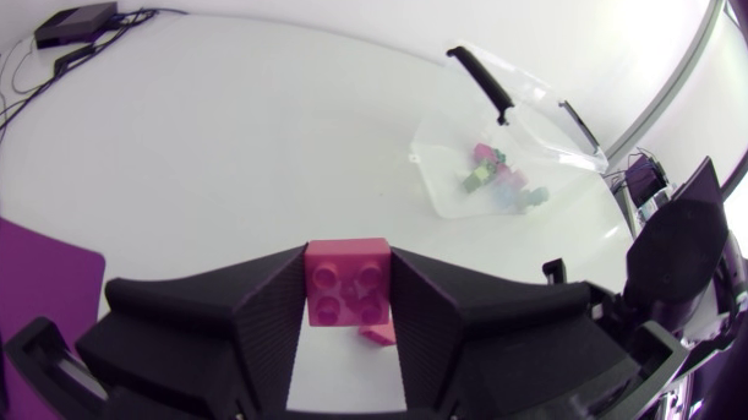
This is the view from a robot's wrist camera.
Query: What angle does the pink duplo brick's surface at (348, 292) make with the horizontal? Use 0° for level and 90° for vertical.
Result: 46 degrees.
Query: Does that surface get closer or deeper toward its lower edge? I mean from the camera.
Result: Deeper.
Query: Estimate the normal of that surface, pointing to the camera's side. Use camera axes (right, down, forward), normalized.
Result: (0.09, 0.20, -0.97)
